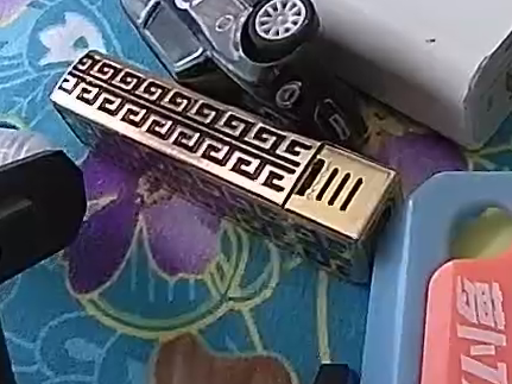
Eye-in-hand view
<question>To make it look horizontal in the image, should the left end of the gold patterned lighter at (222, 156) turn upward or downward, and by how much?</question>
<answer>Turn it down by 26°</answer>
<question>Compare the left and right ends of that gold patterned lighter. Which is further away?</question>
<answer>Left</answer>
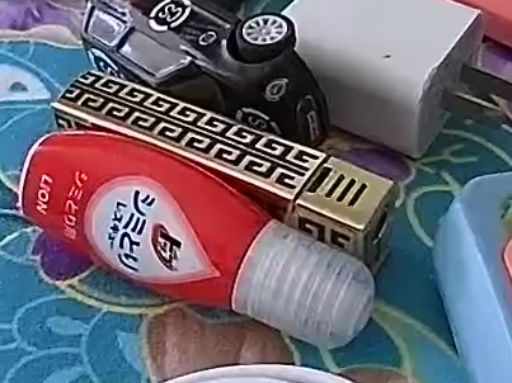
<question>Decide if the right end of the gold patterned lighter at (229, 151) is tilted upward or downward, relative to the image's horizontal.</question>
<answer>Down</answer>
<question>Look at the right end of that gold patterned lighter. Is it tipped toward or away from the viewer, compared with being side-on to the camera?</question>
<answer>Toward</answer>
